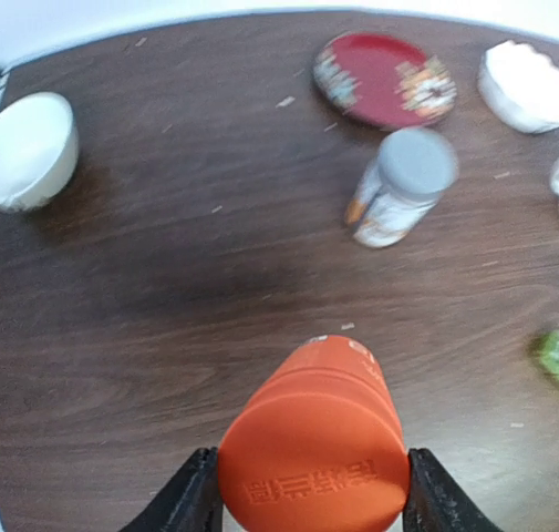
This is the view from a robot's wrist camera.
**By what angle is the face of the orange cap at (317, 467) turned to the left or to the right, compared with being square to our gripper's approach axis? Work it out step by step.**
Normal (right, down, forward): (-0.21, -0.12, -0.97)
Fingers: (0.08, -0.38, 0.92)
Result: 8 deg left.

